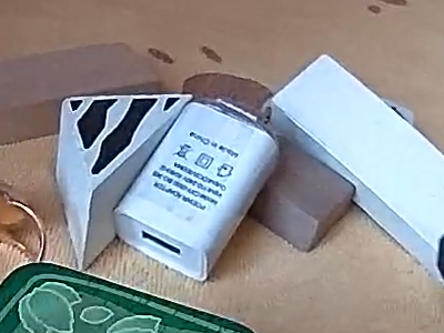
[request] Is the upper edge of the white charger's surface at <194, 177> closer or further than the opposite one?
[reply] Further.
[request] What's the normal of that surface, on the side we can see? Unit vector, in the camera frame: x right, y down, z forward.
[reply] [0.06, -0.53, -0.85]
